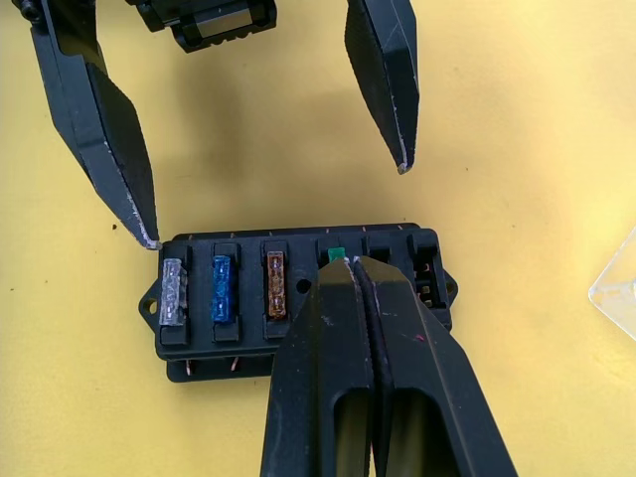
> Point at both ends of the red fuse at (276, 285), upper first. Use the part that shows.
(275, 251) and (277, 319)
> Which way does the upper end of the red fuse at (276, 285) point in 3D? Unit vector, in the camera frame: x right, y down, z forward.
x=-0.07, y=-0.95, z=0.30
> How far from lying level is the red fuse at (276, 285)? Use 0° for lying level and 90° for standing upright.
0°
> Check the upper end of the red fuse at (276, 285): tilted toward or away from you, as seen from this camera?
away
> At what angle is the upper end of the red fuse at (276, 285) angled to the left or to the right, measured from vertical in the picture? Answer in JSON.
{"direction": "left", "degrees": 2}
